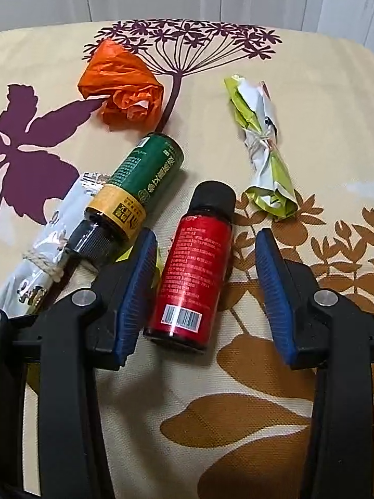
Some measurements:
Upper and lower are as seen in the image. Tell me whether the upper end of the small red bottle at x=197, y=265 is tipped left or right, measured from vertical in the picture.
Right
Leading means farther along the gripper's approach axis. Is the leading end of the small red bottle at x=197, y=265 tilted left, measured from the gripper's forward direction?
No
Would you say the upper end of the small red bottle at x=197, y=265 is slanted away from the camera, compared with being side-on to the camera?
Yes
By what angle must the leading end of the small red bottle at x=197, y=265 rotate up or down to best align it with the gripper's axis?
Turn it 31° down
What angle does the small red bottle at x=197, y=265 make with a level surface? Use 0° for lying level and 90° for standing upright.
3°
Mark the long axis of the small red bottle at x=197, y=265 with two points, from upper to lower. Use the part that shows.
x=218, y=182 and x=176, y=347
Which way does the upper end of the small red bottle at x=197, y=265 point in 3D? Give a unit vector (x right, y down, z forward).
(0.24, -0.86, 0.44)
